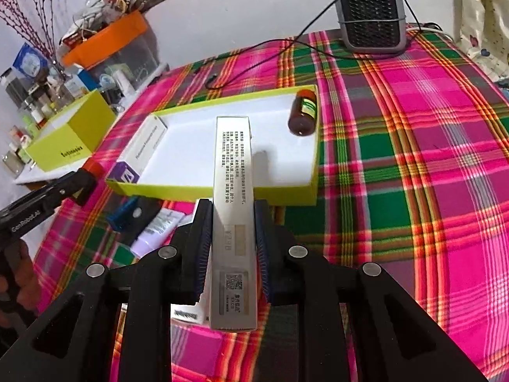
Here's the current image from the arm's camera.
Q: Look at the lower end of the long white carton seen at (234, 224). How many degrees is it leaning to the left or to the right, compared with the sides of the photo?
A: 0°
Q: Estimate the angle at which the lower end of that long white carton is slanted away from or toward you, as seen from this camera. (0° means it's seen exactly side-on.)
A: 23° toward me
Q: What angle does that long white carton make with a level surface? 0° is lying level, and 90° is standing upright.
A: 10°
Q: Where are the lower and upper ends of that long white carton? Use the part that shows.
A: (234, 330) and (233, 116)
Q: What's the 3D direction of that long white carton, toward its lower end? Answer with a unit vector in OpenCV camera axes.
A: (0.05, 0.90, -0.44)
